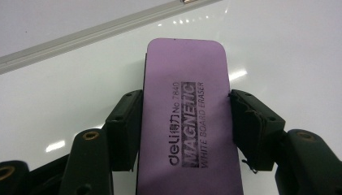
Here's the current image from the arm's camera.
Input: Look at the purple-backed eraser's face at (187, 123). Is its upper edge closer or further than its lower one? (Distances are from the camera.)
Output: further
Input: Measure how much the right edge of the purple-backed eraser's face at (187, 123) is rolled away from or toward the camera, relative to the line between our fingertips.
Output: 2° away
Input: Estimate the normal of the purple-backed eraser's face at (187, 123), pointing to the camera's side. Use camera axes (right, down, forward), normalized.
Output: [0.04, -0.39, -0.92]
